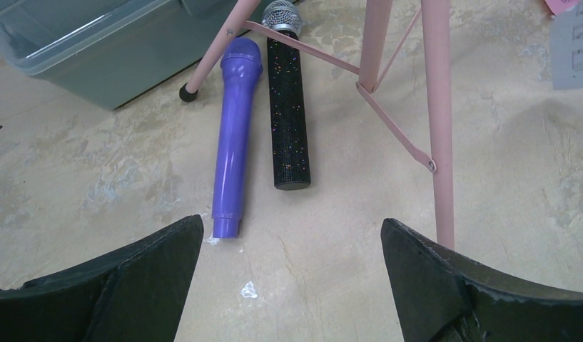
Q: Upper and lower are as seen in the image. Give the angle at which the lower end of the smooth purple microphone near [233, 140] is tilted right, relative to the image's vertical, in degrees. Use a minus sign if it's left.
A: -5
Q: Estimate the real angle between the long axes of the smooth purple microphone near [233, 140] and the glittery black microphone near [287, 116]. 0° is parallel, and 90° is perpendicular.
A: 8 degrees
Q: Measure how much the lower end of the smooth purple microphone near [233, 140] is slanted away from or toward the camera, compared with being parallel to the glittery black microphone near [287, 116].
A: away from the camera by 5 degrees
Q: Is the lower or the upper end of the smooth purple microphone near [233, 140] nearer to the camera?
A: the lower end
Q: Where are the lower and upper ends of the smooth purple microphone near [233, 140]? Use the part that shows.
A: [225, 238] and [242, 37]
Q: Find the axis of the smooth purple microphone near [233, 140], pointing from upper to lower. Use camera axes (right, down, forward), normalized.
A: [-0.04, 0.98, -0.22]
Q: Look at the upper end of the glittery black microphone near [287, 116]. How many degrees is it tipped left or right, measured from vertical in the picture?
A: left by 4 degrees
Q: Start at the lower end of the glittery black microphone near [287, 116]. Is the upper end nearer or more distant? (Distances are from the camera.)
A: more distant
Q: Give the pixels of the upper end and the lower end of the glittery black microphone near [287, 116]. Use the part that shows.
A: [281, 37] and [293, 189]
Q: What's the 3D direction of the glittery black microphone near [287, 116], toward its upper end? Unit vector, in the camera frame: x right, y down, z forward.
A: [-0.07, -0.96, 0.29]
